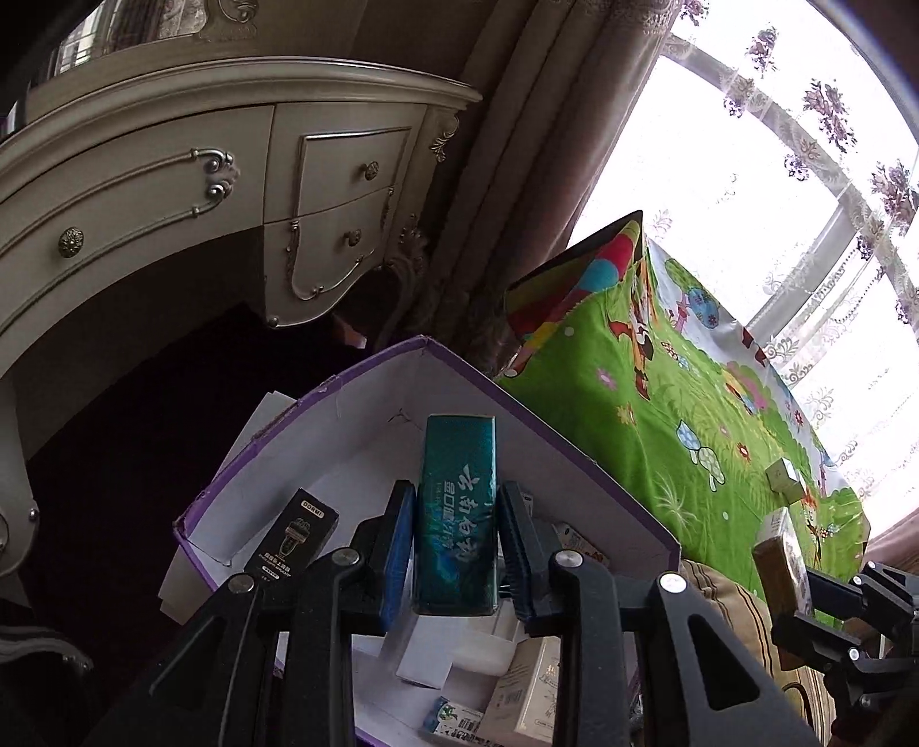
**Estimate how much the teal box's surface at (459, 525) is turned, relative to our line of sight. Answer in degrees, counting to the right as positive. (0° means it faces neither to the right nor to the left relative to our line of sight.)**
1

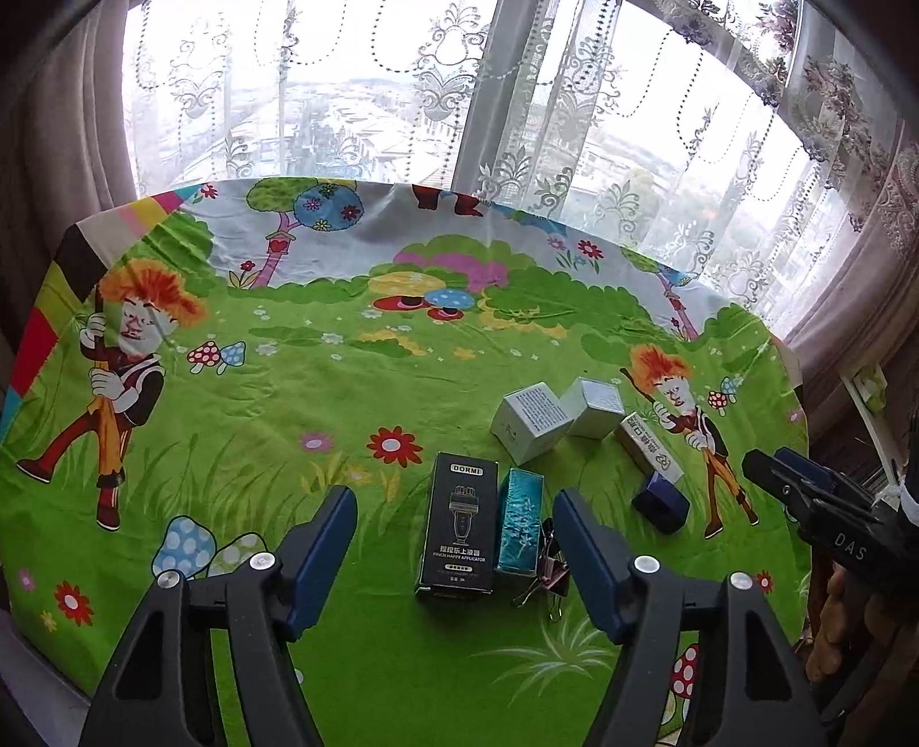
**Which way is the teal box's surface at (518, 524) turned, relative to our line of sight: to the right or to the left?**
Right

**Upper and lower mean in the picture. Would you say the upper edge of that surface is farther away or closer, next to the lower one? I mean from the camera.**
Farther away

